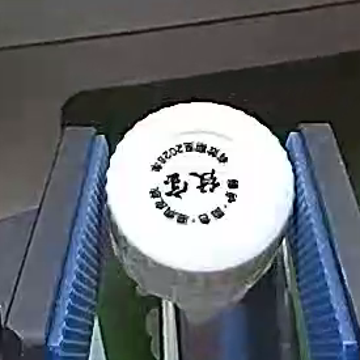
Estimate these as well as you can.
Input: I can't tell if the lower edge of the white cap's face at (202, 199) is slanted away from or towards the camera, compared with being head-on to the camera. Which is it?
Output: Towards.
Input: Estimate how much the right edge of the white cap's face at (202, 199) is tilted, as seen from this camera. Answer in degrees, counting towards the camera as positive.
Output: -4
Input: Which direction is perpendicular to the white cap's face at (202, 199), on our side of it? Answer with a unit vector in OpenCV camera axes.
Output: (0.04, -0.40, -0.92)
